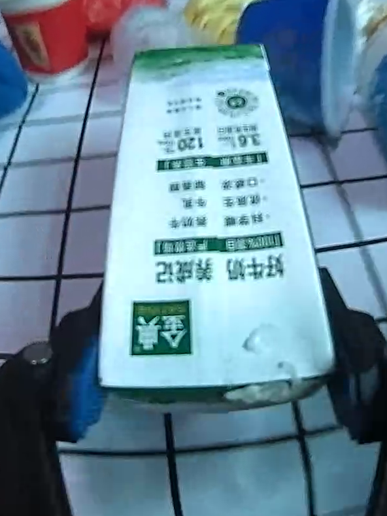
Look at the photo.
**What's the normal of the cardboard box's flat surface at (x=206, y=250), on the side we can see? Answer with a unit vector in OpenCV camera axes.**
x=-0.09, y=-0.46, z=-0.88

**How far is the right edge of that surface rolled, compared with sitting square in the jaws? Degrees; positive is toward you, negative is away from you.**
3

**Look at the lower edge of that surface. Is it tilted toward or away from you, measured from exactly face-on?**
toward me

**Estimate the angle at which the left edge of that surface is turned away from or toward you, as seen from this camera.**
away from me by 4 degrees

